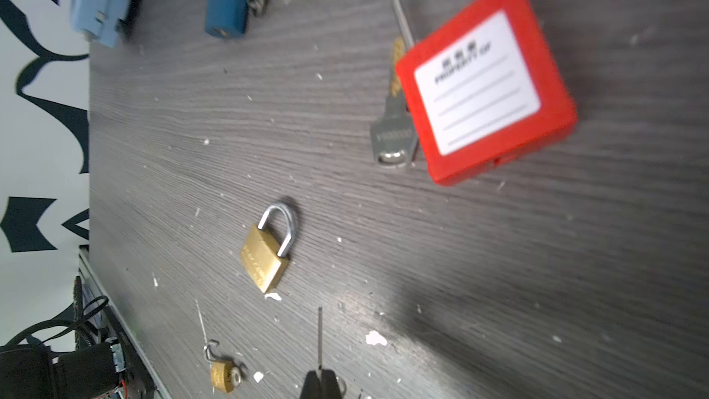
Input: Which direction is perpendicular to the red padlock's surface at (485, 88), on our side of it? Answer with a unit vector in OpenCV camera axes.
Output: x=-0.51, y=-0.04, z=-0.86
